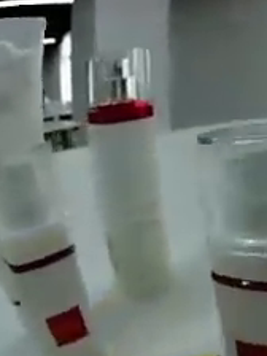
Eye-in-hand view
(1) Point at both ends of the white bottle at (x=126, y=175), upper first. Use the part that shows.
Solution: (x=114, y=51) and (x=150, y=298)
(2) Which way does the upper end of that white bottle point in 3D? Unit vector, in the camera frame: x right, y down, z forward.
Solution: [-0.15, -0.97, -0.17]
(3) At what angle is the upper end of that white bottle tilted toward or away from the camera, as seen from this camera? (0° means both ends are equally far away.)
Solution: toward by 11 deg
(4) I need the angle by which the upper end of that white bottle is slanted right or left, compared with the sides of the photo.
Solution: left by 8 deg
